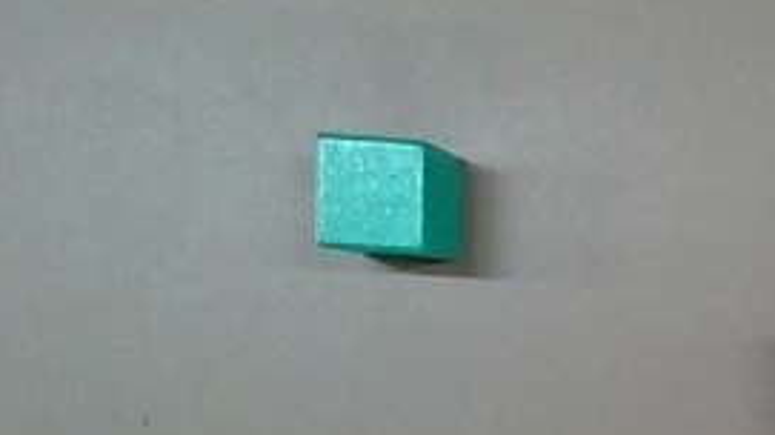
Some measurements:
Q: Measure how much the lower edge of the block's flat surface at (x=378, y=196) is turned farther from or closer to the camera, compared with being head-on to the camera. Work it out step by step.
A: Normal (right, down, forward): (-0.32, -0.06, -0.94)
Result: 5 degrees closer to the camera
